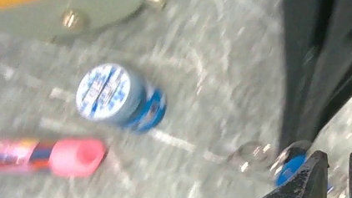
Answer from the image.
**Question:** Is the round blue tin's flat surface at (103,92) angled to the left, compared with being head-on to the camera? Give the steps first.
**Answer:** Normal (right, down, forward): x=-0.46, y=-0.29, z=-0.84
Result: yes

